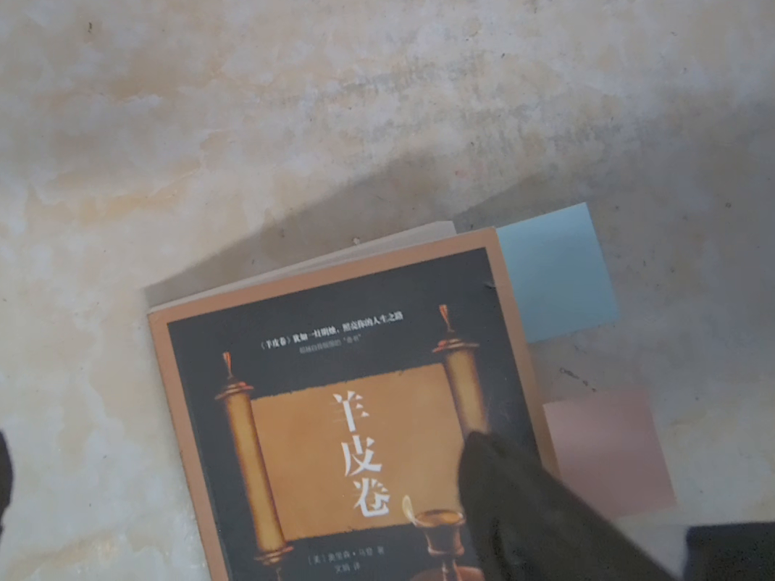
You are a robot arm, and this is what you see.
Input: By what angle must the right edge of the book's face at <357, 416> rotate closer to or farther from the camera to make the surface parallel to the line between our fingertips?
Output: Turn it 6 deg farther from the camera.
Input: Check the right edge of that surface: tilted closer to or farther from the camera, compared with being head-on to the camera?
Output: Farther.
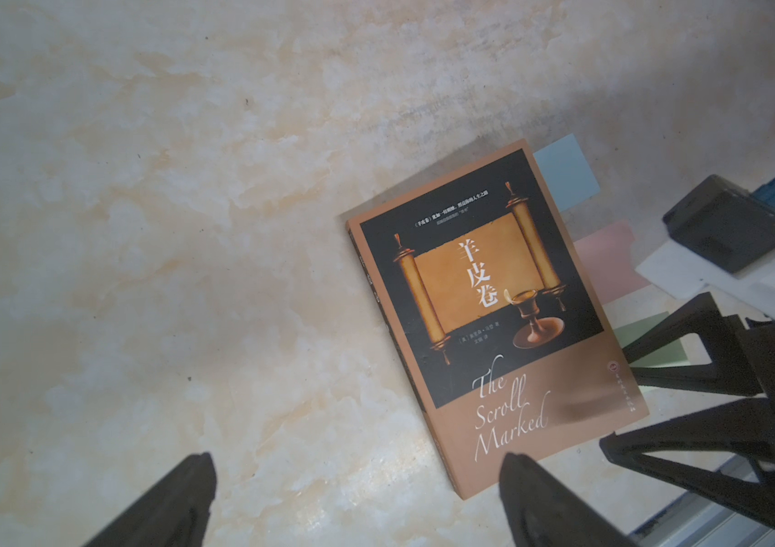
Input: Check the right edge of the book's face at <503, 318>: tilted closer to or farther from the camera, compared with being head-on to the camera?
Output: Farther.
